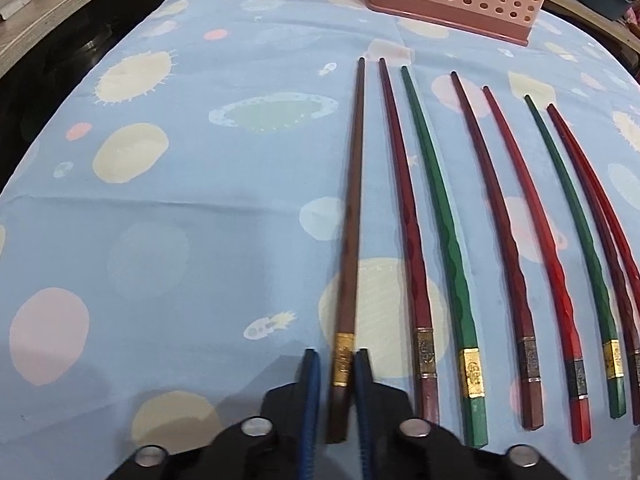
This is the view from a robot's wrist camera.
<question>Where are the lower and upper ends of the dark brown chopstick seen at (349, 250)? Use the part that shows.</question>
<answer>(335, 443) and (361, 57)</answer>
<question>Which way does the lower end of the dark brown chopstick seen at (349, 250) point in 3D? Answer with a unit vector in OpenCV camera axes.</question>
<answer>x=-0.10, y=0.85, z=-0.52</answer>
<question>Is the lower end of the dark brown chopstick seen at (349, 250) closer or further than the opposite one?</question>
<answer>closer</answer>
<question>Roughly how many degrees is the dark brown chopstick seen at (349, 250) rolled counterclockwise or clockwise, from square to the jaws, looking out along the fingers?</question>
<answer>CW by 6°</answer>
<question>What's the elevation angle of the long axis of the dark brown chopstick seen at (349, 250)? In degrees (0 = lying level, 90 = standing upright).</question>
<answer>0°</answer>
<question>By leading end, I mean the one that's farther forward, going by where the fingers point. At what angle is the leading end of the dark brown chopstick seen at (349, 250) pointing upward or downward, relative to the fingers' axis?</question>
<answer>up by 47°</answer>
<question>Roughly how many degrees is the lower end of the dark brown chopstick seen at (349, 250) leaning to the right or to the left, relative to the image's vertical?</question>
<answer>left by 4°</answer>
